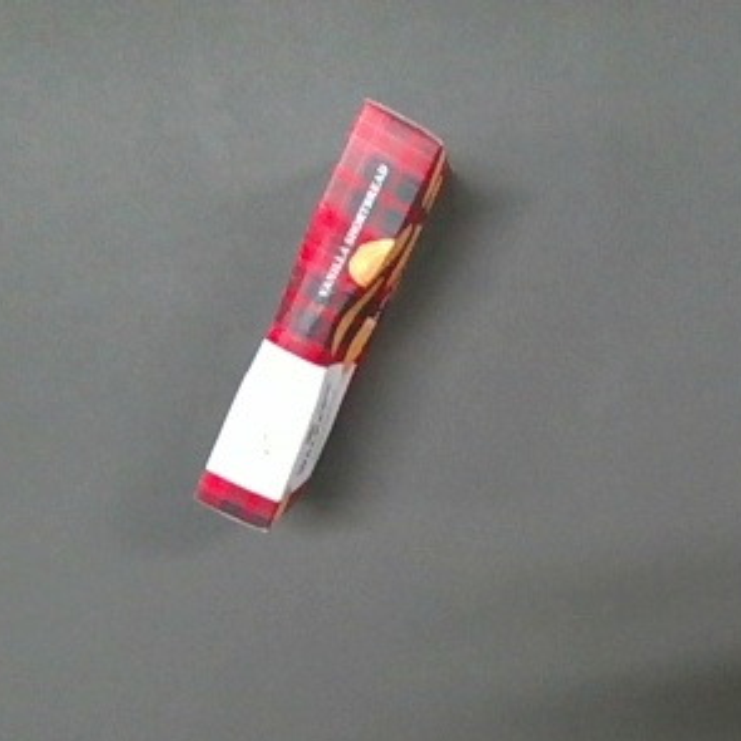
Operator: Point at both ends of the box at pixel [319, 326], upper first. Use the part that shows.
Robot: [408, 120] and [237, 519]
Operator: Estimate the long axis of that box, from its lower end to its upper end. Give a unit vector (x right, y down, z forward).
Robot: (0.42, -0.90, -0.09)
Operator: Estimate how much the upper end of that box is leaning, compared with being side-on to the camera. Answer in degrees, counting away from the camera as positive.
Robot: -4
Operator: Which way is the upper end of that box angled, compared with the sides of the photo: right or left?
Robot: right
